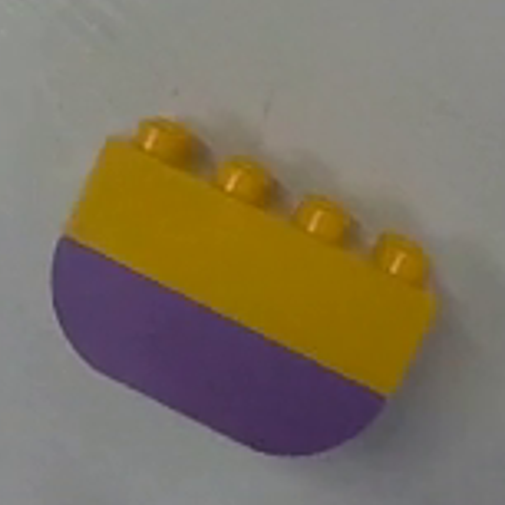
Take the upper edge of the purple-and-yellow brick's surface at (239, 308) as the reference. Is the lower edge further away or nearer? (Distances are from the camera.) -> further away
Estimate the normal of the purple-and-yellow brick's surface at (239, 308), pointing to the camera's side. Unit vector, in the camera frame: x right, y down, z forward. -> x=-0.05, y=0.11, z=-0.99
